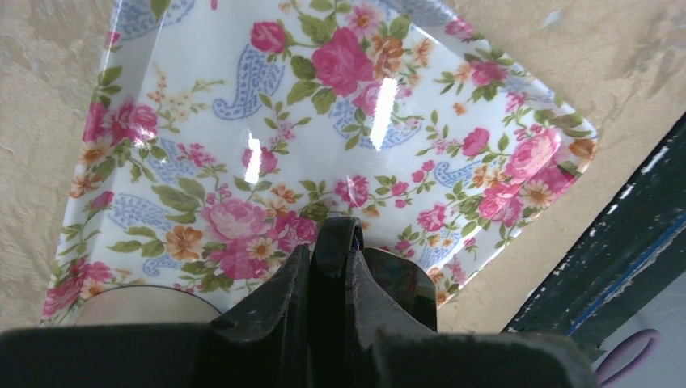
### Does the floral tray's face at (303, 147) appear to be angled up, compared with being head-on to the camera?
no

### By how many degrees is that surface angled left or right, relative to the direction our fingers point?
right by 9°

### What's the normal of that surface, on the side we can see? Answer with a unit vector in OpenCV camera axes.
[0.14, 0.58, -0.80]

